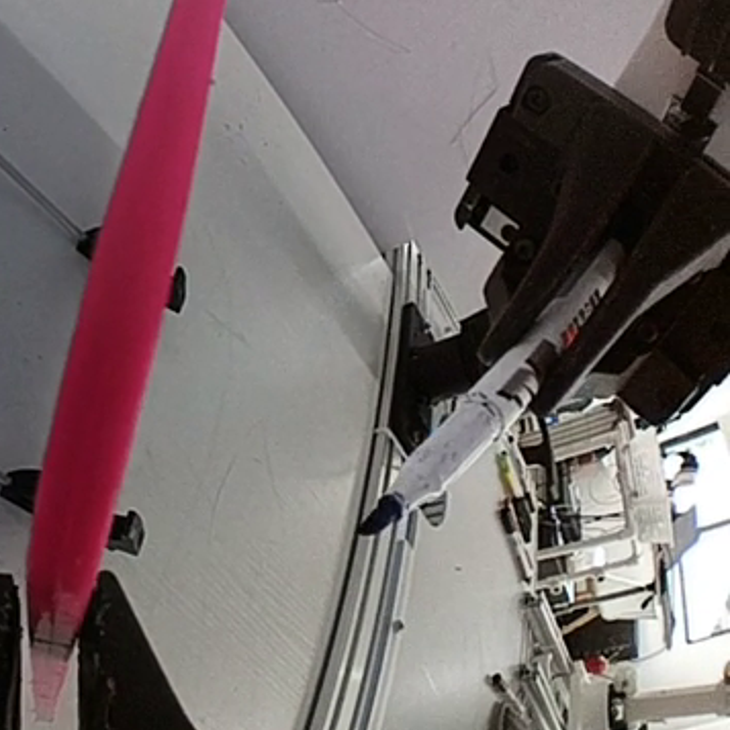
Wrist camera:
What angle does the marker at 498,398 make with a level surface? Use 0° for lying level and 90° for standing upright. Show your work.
Ends: lower 362,536; upper 619,245
Axis, upper to lower (right, down, forward): [-0.60, 0.46, -0.66]
Up: [0.88, -0.28, -0.38]
Result: 24 degrees.
